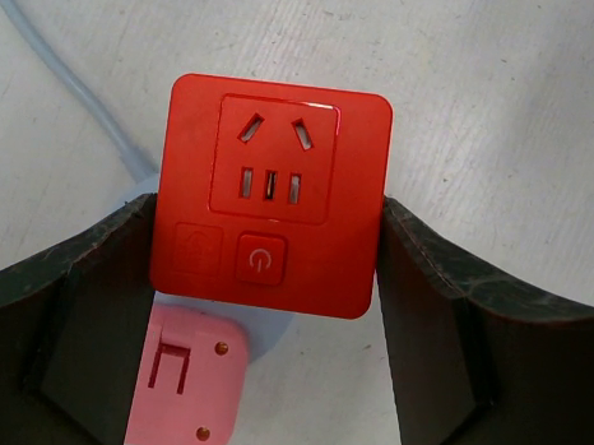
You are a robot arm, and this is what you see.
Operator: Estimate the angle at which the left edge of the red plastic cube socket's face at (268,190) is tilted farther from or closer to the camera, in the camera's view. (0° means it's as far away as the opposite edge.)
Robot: 4 degrees farther
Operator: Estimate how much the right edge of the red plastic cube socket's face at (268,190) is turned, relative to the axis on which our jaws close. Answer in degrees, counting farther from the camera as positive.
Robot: -1
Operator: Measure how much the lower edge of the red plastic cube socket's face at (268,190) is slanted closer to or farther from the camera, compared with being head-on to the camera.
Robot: 1 degree farther
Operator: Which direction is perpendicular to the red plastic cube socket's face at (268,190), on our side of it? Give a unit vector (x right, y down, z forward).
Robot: (-0.01, 0.09, -1.00)
